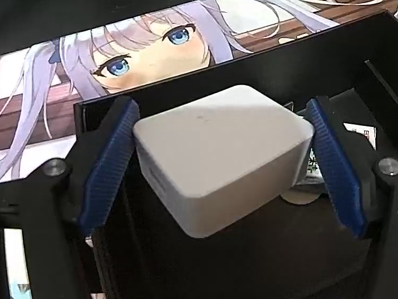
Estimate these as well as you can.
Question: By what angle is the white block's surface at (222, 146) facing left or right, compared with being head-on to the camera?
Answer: 3 deg left

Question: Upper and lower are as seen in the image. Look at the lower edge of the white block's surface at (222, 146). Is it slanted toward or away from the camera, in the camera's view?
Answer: toward

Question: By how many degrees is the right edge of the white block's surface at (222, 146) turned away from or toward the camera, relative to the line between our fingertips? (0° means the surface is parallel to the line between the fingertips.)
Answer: 3 deg toward

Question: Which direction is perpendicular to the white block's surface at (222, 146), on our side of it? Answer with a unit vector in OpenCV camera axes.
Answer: (-0.08, -0.64, -0.76)

